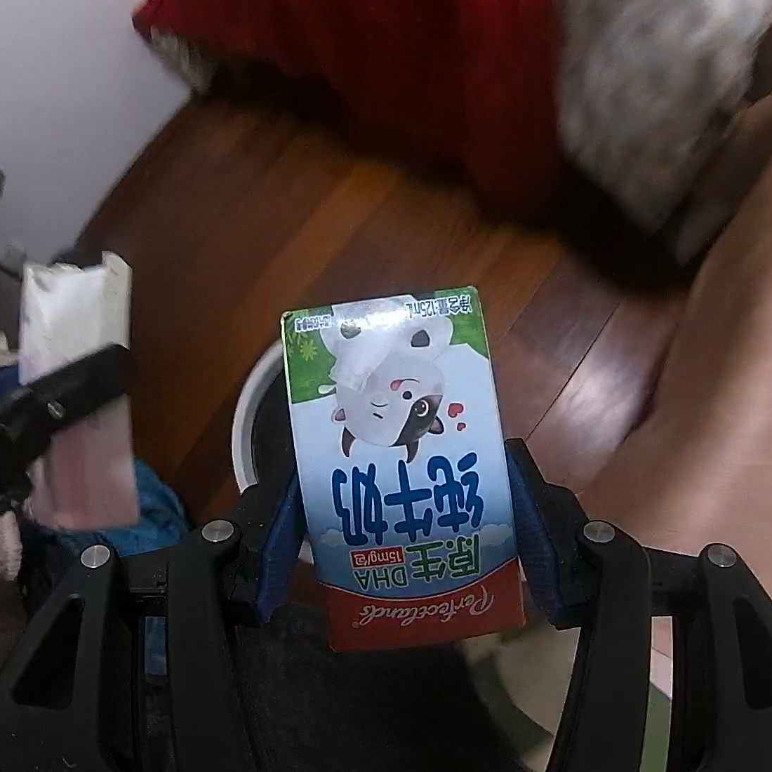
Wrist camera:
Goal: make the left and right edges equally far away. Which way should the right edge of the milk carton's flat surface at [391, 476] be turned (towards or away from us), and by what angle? 0 degrees
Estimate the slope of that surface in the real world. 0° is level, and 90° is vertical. 22 degrees
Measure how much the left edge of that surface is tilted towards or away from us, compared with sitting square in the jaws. towards us by 2 degrees
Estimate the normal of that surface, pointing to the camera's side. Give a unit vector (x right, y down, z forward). (-0.02, -0.07, -1.00)
